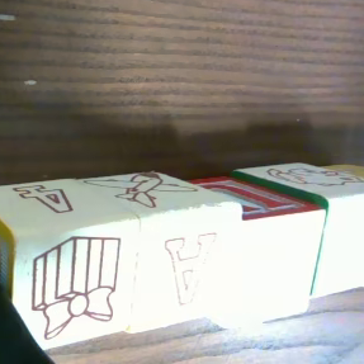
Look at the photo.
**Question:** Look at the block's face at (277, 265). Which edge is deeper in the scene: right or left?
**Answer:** the right edge

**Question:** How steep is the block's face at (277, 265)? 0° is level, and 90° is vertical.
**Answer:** 2 degrees

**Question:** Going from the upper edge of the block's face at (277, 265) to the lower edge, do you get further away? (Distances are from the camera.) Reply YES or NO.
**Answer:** YES

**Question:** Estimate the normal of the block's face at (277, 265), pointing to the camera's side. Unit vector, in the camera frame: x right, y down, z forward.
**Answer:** [0.70, 0.29, -0.65]

